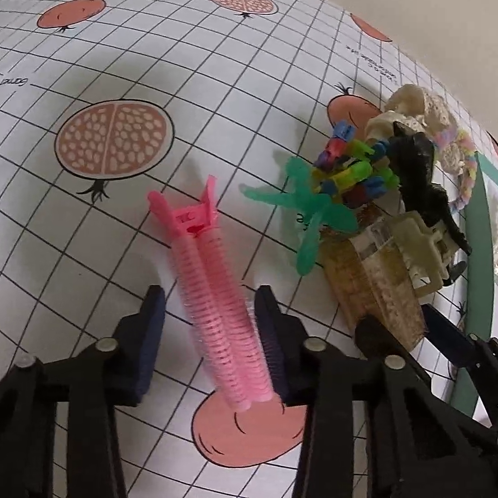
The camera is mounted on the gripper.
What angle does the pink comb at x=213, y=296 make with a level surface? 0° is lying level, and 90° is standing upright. 6°
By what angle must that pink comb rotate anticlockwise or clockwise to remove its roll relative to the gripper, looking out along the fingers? turn it clockwise by 20°
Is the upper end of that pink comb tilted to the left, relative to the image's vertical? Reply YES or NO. YES
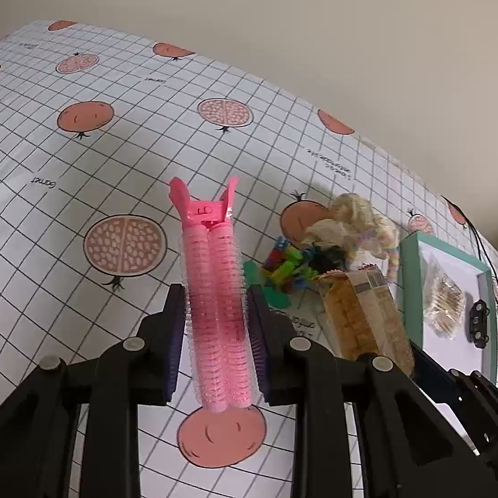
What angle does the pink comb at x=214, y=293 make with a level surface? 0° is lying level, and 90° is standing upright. 13°
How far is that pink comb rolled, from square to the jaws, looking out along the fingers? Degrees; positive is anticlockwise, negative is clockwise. 5
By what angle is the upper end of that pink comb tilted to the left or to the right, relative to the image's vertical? to the left by 5°
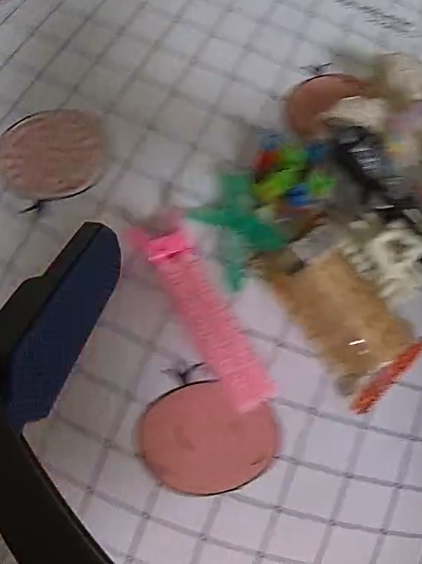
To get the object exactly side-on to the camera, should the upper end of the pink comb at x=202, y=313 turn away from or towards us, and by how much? turn it towards us by 6°
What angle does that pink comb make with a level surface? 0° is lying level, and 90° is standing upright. 2°
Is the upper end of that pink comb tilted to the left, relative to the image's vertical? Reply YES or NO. YES
